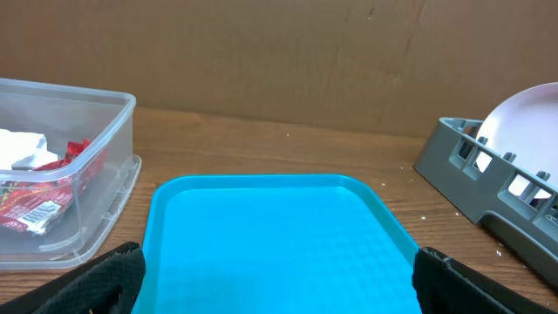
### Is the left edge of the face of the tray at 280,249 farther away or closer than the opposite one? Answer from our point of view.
closer

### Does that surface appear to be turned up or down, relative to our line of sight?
up

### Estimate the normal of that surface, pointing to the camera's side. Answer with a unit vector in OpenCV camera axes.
x=0.16, y=-0.86, z=-0.48

